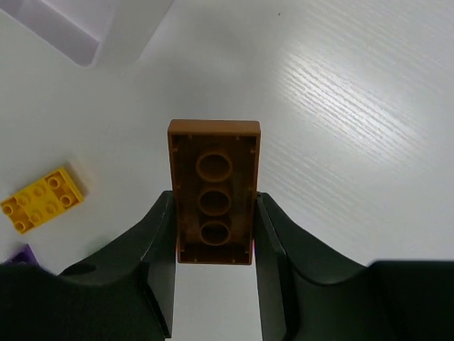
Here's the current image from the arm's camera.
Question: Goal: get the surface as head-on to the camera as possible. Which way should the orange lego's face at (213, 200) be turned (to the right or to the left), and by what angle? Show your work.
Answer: Normal (right, down, forward): x=-0.04, y=0.51, z=-0.86
Result: turn it 5° right

